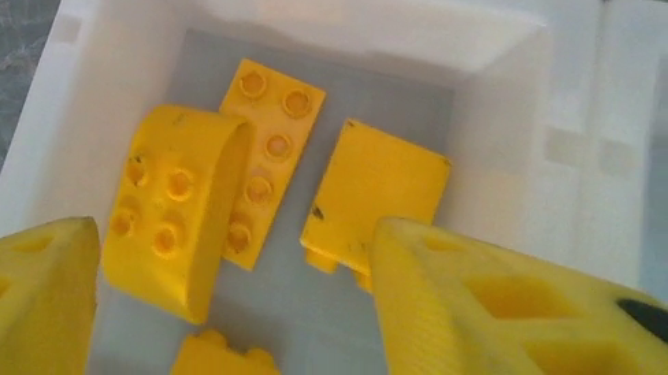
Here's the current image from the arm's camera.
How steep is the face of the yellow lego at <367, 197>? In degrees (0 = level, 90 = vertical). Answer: 4 degrees
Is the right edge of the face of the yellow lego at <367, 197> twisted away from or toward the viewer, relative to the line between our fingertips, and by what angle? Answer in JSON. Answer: {"direction": "toward", "degrees": 5}
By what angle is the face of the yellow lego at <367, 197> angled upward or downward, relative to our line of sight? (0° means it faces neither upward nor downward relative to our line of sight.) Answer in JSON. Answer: {"direction": "down", "degrees": 3}
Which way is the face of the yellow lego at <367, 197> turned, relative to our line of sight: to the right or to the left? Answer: right
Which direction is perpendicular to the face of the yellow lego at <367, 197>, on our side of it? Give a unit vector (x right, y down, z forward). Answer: [0.09, 0.04, -0.99]
